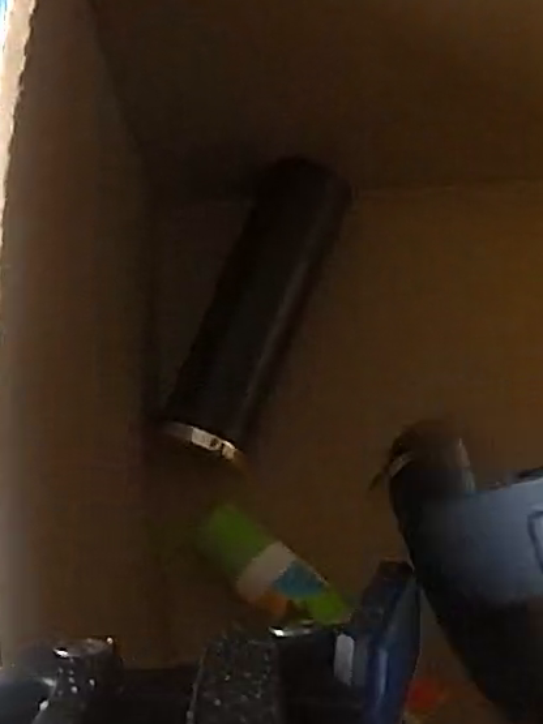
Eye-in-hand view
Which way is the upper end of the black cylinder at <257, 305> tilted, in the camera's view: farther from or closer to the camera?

farther

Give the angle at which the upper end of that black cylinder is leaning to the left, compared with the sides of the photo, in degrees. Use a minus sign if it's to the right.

-22

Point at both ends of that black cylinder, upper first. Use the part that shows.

<318, 163> and <200, 448>

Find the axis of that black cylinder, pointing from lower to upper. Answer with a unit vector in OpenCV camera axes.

(0.34, -0.87, 0.37)

